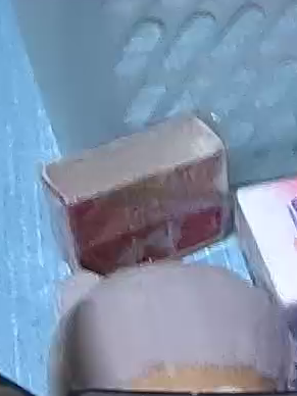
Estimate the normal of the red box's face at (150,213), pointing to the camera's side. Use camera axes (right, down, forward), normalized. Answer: [0.38, 0.55, -0.74]
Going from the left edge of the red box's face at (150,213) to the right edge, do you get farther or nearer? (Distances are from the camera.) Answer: Farther.
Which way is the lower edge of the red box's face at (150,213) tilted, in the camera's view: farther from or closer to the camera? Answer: Farther.
